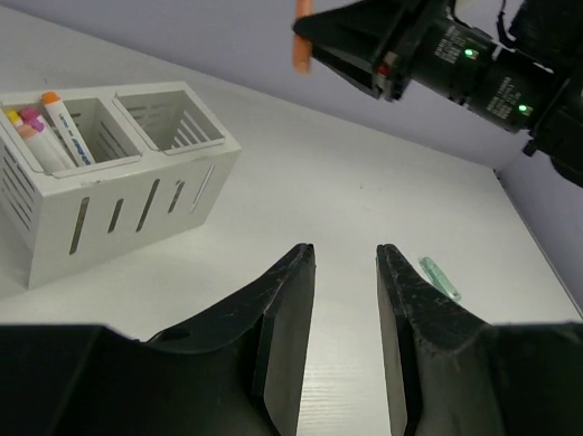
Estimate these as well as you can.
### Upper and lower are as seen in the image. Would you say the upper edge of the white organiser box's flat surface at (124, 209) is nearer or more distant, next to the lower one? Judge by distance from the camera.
Nearer.

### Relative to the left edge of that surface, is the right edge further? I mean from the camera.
Yes.

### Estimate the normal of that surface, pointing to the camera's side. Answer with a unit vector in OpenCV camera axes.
x=0.64, y=0.72, z=-0.28

